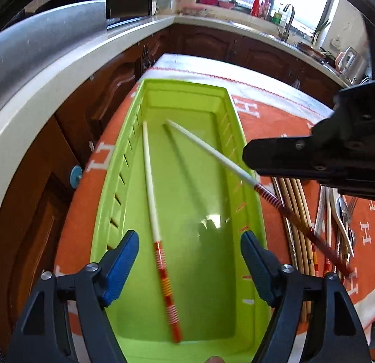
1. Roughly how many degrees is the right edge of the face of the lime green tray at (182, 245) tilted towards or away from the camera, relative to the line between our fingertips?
8 degrees away
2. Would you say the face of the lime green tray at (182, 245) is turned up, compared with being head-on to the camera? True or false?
true
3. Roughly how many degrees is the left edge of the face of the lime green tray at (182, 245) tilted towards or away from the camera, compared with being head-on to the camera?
7 degrees towards
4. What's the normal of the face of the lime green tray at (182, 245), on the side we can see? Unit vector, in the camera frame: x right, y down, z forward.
x=0.15, y=-0.50, z=-0.85
